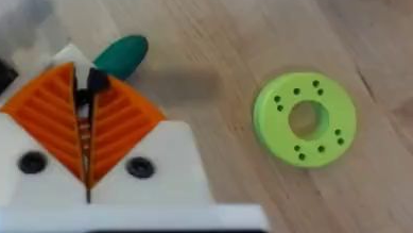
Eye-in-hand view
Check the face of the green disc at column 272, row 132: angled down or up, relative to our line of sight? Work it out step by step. Normal (right, down, forward): x=0.27, y=0.11, z=-0.96
Result: Down.
